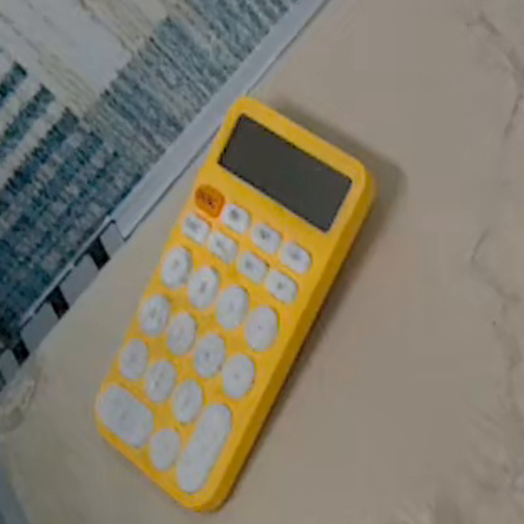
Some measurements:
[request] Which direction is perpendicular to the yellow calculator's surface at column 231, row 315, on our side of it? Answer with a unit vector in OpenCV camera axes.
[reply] (-0.65, -0.43, -0.63)
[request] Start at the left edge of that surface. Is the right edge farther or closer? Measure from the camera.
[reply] Closer.
